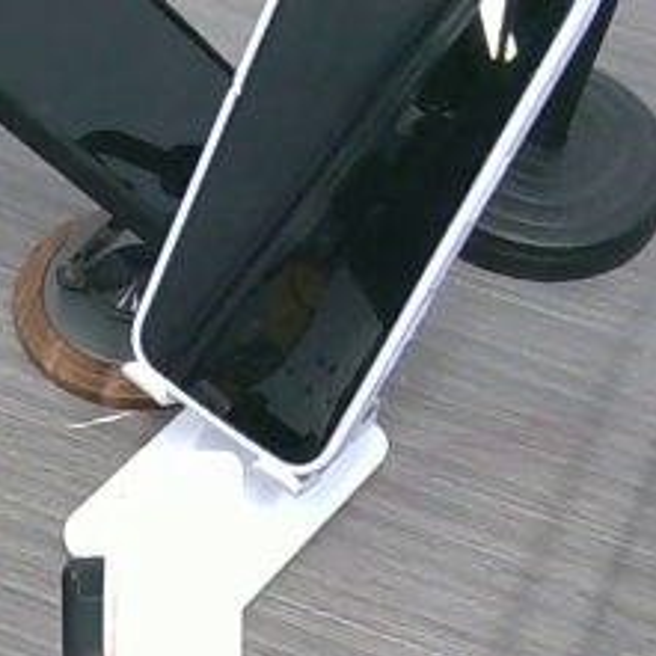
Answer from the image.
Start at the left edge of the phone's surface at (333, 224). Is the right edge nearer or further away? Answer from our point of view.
Nearer

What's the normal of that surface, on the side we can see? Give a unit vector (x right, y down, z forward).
(-0.40, 0.10, -0.91)

